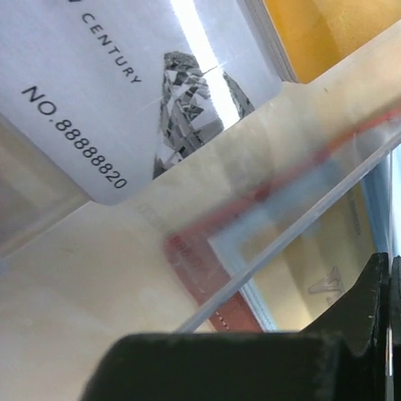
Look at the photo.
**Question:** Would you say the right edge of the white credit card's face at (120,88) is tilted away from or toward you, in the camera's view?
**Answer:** away from me

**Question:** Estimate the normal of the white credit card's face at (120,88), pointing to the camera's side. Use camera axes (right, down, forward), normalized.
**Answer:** (0.37, 0.32, -0.87)

